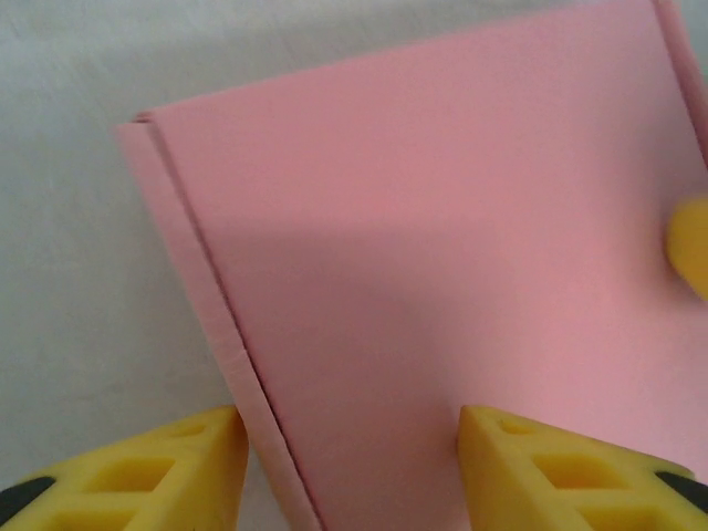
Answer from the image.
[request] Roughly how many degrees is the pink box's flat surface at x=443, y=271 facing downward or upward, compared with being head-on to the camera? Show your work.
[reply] Normal (right, down, forward): x=0.35, y=-0.07, z=-0.94
Result: upward by 4 degrees
